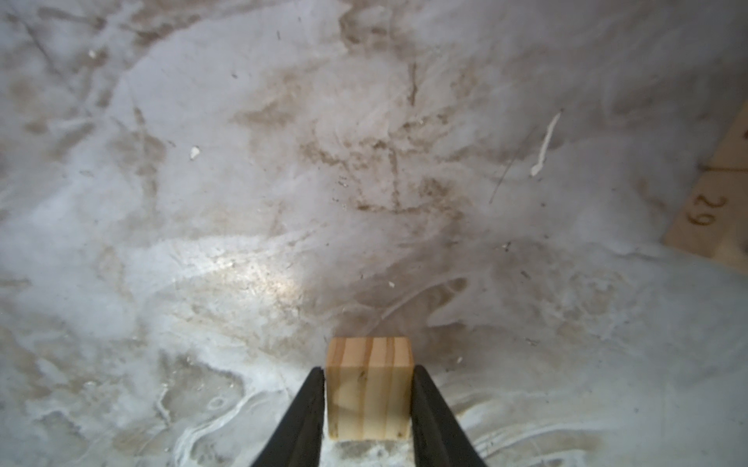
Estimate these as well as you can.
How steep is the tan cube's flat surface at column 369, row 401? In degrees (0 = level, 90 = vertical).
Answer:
4°
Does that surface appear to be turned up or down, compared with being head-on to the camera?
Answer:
down
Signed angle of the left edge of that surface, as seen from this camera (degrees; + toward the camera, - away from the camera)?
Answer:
1
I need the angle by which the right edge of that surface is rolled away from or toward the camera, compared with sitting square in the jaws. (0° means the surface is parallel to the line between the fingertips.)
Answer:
0°
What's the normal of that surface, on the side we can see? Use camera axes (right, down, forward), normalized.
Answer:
x=0.03, y=0.20, z=-0.98
